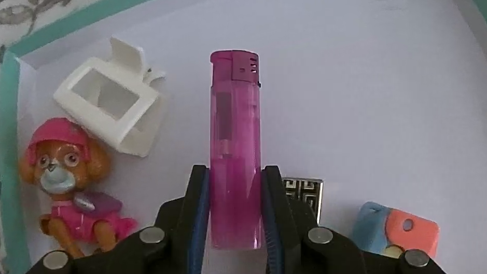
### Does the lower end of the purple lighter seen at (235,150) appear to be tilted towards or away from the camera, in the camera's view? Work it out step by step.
Ends: lower (237,249); upper (232,50)
Axis, upper to lower (right, down, forward): [0.03, 0.98, -0.18]
Result: Towards the camera.

